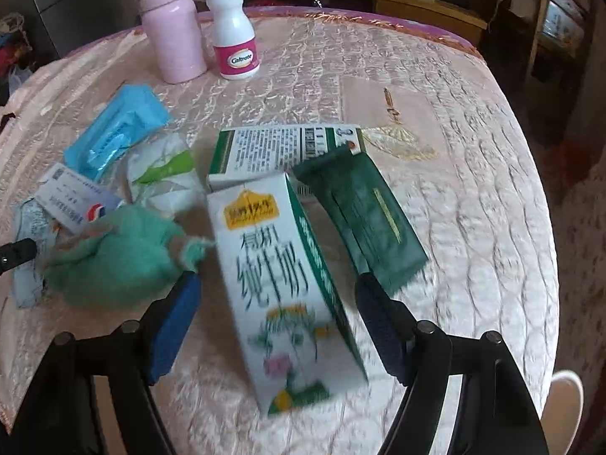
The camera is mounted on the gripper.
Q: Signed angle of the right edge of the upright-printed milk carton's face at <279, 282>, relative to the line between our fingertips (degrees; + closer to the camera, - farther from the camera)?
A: 5
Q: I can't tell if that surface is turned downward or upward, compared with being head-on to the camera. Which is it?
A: up
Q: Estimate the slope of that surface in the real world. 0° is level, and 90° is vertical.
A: 1 degree
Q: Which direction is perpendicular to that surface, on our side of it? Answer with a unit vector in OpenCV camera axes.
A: [0.01, -0.45, -0.89]
